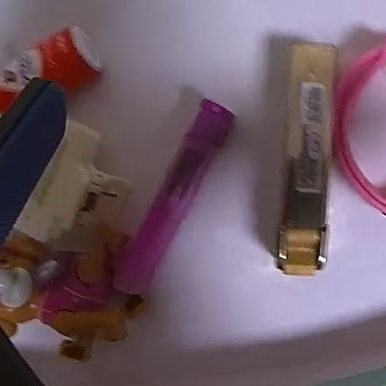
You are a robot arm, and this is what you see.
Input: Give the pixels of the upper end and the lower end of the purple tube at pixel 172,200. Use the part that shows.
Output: 221,105 and 122,293
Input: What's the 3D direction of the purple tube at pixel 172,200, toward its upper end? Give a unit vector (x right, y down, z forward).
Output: [0.45, -0.89, -0.09]
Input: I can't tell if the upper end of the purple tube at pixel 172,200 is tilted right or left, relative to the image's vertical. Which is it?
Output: right
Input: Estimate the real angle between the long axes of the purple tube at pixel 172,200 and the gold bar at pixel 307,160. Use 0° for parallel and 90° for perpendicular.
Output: 21 degrees
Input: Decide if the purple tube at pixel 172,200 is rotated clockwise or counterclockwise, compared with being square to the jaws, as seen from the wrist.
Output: clockwise
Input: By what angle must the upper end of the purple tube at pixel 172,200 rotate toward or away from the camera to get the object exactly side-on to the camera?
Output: turn it 8 degrees away from the camera
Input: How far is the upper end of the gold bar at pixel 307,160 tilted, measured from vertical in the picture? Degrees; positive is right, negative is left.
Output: 3
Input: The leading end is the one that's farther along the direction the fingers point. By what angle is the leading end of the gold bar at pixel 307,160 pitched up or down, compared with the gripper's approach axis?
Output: 46 degrees up
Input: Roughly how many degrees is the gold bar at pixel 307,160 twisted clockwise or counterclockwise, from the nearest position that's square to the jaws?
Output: 6 degrees clockwise
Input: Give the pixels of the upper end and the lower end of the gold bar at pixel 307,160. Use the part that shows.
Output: 312,43 and 299,275
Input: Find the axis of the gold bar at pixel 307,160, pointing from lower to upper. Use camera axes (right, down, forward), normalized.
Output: [0.10, -0.99, -0.05]
